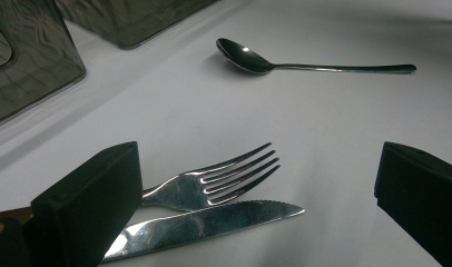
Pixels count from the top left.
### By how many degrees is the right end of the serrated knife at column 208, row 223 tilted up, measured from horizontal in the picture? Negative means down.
12

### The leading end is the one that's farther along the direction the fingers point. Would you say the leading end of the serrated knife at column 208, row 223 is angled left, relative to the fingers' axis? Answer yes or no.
No.

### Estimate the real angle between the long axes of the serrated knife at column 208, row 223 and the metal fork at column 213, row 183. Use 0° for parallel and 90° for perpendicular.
7°.

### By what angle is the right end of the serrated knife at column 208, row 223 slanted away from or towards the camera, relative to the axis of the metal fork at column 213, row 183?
Towards by 3°.

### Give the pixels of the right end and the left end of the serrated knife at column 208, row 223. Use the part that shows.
column 302, row 203 and column 102, row 246

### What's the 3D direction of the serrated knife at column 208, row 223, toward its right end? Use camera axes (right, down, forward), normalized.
x=0.97, y=-0.13, z=0.20

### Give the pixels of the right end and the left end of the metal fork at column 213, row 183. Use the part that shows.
column 279, row 164 and column 141, row 204

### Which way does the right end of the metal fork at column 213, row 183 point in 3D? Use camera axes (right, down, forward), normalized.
x=0.94, y=-0.21, z=0.29

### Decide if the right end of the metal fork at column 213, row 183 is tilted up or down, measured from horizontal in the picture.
Up.

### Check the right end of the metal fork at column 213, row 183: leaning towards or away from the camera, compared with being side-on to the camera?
Away.

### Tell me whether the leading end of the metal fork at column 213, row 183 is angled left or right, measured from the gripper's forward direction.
Right.

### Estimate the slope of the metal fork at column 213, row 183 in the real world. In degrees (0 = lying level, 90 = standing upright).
2°.

